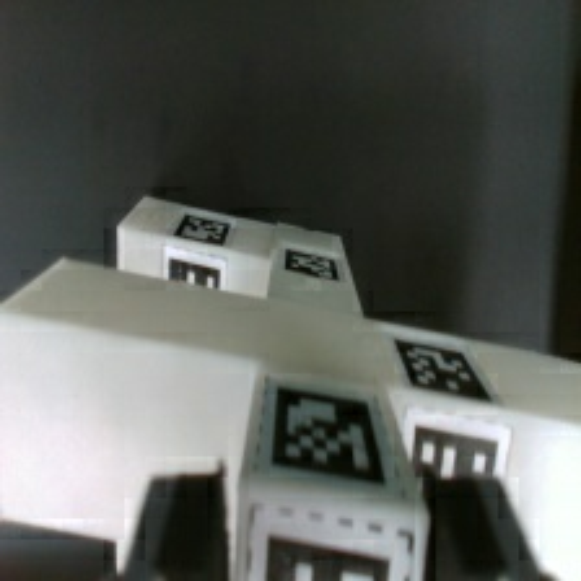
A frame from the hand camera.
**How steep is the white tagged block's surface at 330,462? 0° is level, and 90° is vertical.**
89°.

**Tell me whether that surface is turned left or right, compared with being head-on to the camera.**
Right.

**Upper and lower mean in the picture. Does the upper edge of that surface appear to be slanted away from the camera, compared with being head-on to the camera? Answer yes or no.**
Yes.

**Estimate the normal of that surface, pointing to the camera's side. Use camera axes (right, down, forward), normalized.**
x=0.09, y=-0.96, z=-0.27

